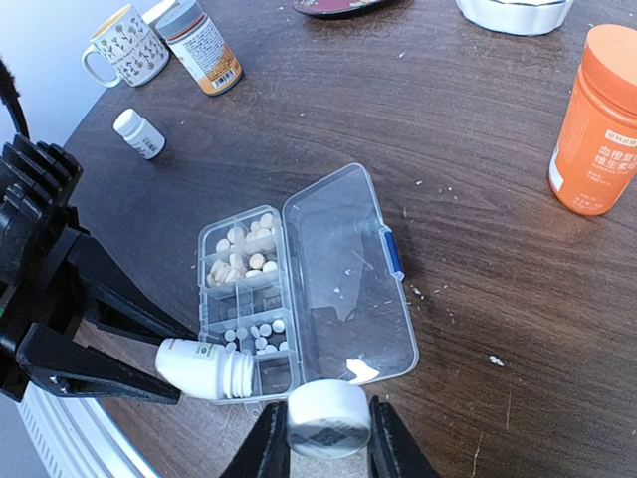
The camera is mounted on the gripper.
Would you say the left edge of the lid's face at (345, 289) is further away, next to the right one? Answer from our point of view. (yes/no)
Yes
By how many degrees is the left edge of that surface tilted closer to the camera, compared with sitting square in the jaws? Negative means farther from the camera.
-17
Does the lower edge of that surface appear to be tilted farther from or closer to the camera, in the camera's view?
Closer to the camera
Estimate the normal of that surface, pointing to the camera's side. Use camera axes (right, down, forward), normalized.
(-0.33, -0.42, -0.85)
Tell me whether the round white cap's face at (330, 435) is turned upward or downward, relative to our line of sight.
Downward
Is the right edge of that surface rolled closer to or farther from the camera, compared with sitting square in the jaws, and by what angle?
3° farther from the camera
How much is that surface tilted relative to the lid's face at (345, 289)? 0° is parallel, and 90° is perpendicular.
52°
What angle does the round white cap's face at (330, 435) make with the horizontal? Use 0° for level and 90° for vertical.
52°
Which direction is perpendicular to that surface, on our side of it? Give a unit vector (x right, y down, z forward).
(0.03, 0.38, -0.93)
